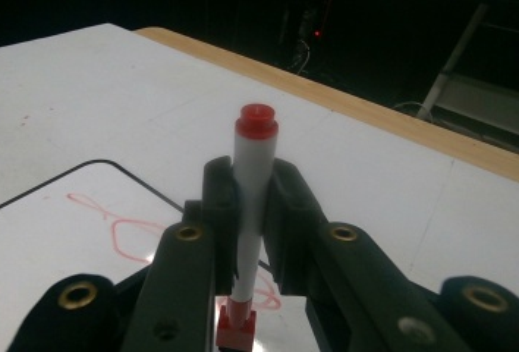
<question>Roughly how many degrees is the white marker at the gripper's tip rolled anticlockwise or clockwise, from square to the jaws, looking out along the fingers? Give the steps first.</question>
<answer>Ends: lower (x=242, y=328); upper (x=258, y=104)
Axis, upper to lower (right, down, forward): [-0.07, 0.89, 0.44]
Fingers: [-0.12, -0.31, 0.94]
Result: 1 degree clockwise</answer>
